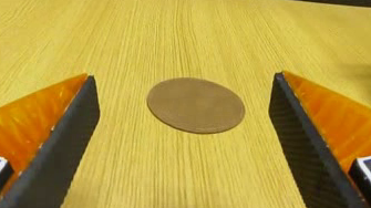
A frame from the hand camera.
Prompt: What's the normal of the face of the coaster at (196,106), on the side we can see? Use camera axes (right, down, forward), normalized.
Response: [0.19, -0.76, -0.62]

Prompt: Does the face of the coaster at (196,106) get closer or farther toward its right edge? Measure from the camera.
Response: farther

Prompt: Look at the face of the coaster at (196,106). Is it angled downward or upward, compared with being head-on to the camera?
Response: up

